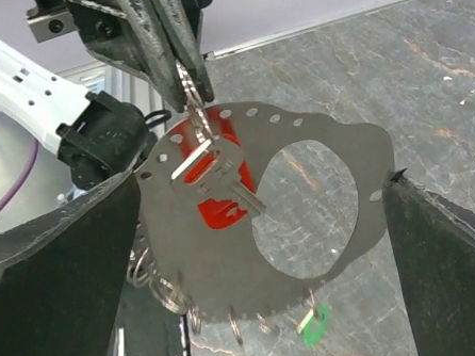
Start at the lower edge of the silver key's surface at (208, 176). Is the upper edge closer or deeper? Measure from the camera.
Closer

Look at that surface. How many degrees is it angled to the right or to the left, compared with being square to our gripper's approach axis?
0 degrees

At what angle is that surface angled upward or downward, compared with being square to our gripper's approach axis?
Up by 33 degrees

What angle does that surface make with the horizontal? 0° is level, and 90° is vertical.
61 degrees

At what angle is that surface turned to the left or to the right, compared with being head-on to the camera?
Left by 7 degrees

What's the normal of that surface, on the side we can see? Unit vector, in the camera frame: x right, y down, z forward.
x=-0.06, y=0.41, z=-0.91

